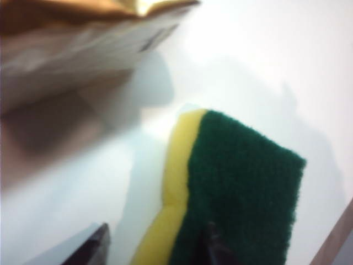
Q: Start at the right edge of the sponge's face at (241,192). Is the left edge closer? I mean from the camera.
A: Yes
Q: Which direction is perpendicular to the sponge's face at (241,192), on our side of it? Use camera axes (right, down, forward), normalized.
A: [0.46, -0.07, -0.89]
